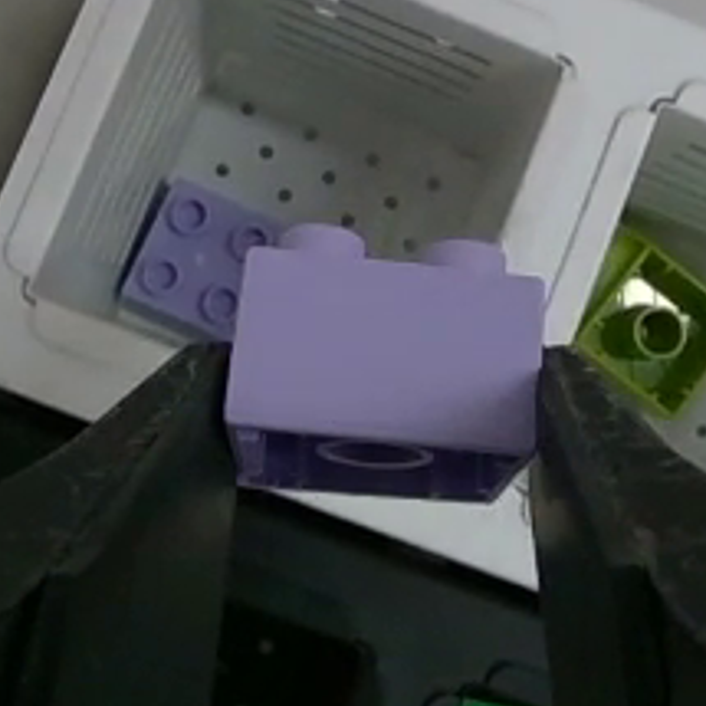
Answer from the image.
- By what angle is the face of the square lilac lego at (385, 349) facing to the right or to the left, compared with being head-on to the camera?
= 0 deg
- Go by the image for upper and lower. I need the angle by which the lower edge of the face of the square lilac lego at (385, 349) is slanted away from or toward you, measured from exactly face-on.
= 18 deg toward
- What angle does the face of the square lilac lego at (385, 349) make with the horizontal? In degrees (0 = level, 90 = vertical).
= 17 deg
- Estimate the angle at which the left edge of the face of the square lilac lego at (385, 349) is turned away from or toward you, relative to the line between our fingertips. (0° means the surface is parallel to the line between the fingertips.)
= 2 deg toward
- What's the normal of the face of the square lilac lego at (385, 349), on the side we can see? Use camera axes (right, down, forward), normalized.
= [-0.03, -0.30, -0.95]
